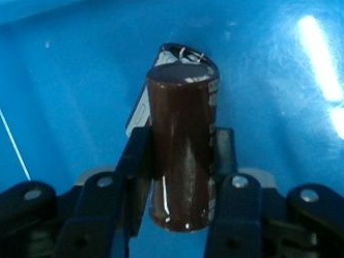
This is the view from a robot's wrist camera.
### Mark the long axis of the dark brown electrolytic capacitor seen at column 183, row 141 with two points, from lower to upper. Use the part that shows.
column 182, row 231 and column 183, row 61

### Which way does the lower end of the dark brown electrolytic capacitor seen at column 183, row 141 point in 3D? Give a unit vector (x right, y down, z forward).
x=0.00, y=0.93, z=0.37

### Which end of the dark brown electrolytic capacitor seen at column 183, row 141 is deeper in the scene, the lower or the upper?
Lower.

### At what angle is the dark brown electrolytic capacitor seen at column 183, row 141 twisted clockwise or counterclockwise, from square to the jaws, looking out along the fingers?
2 deg CW.

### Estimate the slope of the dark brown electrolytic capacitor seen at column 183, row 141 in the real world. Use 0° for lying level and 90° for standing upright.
5 deg.

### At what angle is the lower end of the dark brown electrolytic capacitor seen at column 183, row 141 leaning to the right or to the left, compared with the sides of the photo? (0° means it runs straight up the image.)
1 deg left.

